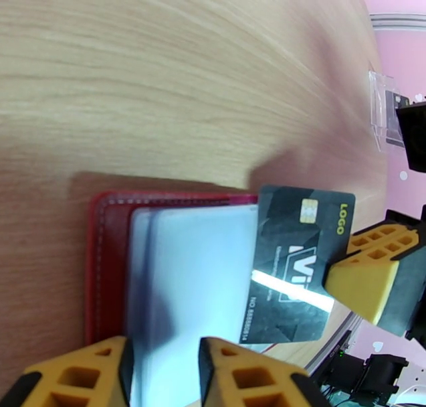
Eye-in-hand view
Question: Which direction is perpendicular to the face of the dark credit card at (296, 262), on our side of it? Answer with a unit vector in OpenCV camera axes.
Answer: x=0.16, y=0.14, z=-0.98

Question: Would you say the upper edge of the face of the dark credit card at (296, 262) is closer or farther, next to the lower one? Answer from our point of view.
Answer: closer

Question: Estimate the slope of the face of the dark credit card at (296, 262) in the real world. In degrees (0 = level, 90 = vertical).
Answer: 38°

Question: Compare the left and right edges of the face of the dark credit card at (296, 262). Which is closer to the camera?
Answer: the left edge

